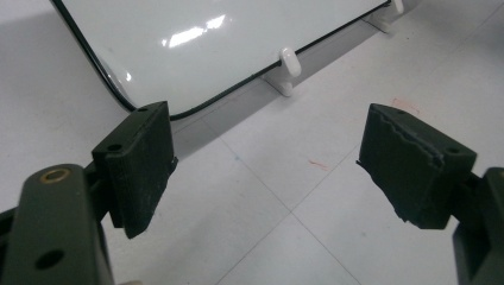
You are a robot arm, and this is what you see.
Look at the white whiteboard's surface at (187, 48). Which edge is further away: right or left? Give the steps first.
Normal (right, down, forward): [0.54, 0.01, -0.84]
Result: the right edge
